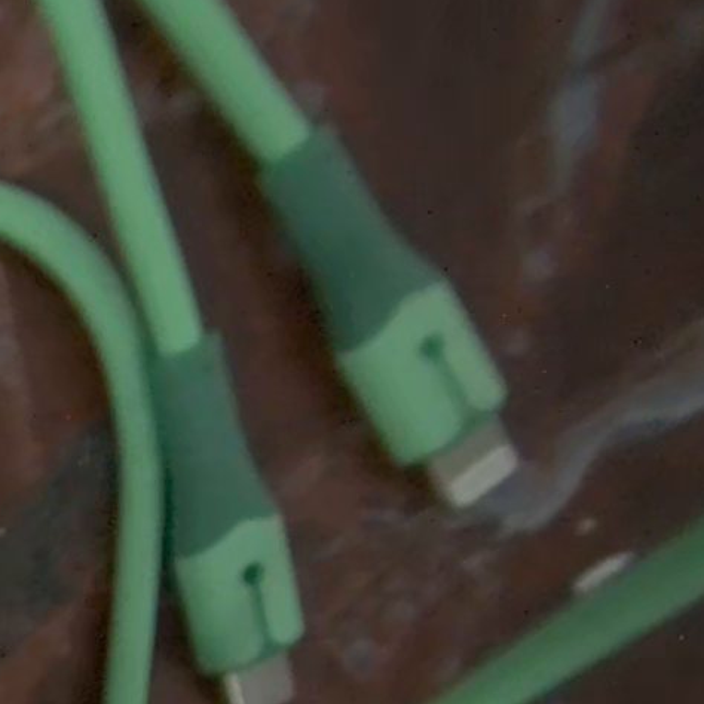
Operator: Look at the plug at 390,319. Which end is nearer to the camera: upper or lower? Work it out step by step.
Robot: Ends: upper 296,143; lower 486,497
Axis, lower to upper (right, down, forward): [-0.46, -0.84, -0.30]
Result: The upper end.
